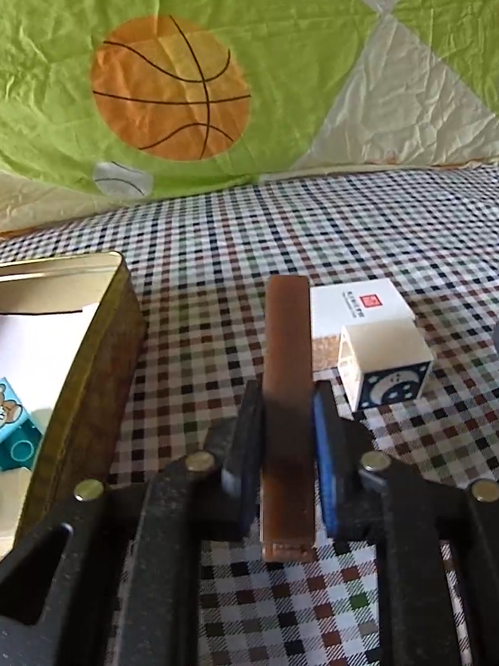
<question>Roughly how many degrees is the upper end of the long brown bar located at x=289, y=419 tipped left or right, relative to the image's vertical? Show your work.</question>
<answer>Ends: upper x=290, y=275; lower x=288, y=562
Result: 0 deg.</answer>
